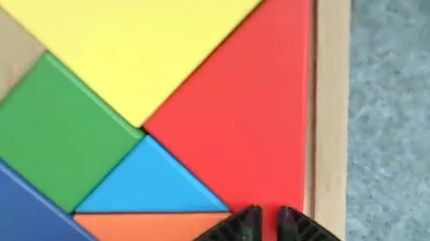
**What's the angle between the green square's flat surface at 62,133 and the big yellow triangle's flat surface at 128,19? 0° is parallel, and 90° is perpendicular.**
2°

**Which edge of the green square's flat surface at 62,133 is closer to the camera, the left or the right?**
right

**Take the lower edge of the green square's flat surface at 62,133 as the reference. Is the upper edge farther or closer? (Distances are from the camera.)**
closer

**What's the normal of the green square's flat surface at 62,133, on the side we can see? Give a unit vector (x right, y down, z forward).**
x=-0.14, y=0.14, z=-0.98

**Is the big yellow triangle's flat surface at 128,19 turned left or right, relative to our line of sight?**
left

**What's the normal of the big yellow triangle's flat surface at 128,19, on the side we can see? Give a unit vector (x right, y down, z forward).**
x=-0.14, y=0.10, z=-0.98

